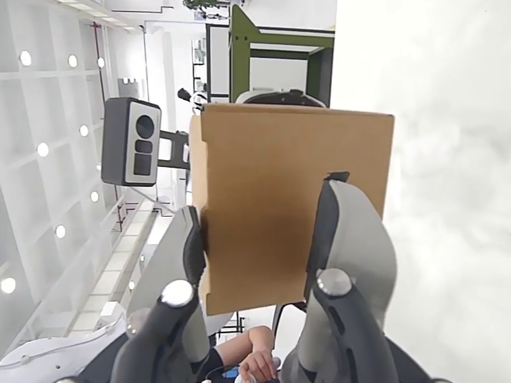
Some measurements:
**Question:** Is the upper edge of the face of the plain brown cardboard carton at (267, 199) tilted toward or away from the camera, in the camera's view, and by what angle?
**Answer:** toward by 15 degrees

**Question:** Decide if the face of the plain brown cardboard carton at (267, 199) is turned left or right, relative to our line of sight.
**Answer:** right

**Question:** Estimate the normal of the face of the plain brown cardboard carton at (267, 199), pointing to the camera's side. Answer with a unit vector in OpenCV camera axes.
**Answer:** [0.24, 0.23, -0.94]

